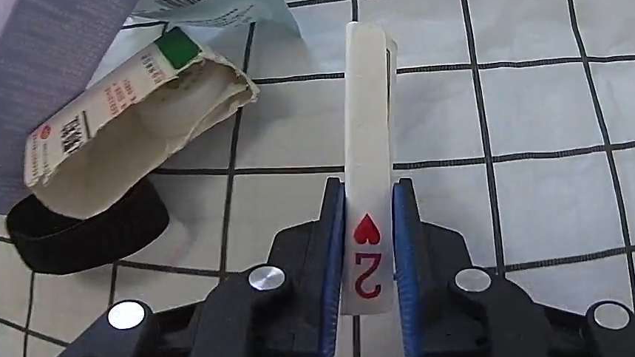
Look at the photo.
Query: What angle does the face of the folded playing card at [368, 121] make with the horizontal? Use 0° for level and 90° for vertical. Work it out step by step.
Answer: Normal (right, down, forward): [-0.04, -0.24, -0.97]
Up: [-0.20, -0.33, -0.92]
Result: 11°
